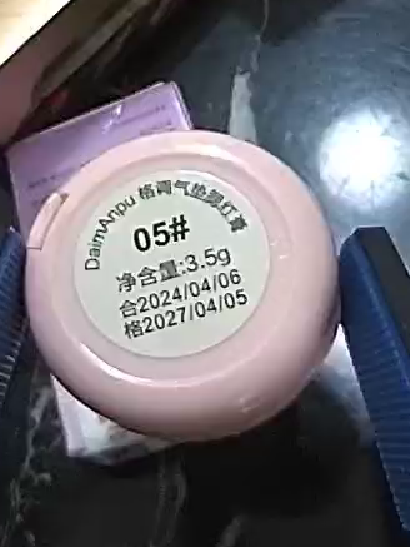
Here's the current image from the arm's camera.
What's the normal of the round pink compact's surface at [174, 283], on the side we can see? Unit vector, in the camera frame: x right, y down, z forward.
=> [-0.16, -0.27, -0.95]
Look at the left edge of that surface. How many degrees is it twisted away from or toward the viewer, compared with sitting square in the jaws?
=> 10 degrees away
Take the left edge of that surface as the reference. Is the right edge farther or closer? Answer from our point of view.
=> Closer
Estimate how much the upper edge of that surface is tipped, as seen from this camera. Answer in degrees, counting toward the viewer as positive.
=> -15
